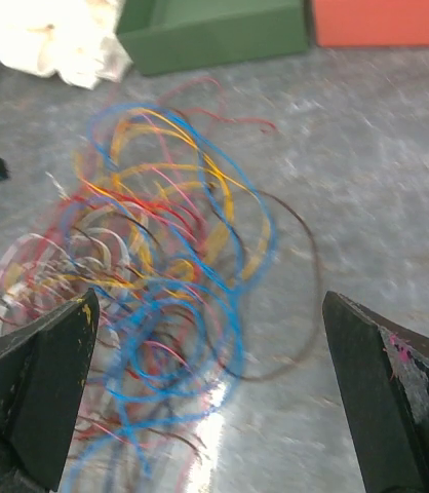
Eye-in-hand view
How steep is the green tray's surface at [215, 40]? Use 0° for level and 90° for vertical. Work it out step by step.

Normal (right, down, forward): (-0.12, 0.94, -0.31)
Up: (-0.31, -0.37, -0.88)
Result: 88°.

